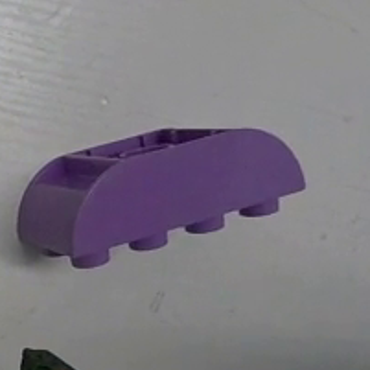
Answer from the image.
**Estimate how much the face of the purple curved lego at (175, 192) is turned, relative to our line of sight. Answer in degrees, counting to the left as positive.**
-34

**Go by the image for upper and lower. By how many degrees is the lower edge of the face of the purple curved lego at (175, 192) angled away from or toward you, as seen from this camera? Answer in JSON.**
{"direction": "away", "degrees": 6}

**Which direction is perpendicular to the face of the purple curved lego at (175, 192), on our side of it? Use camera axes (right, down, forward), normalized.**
(0.57, 0.08, -0.82)

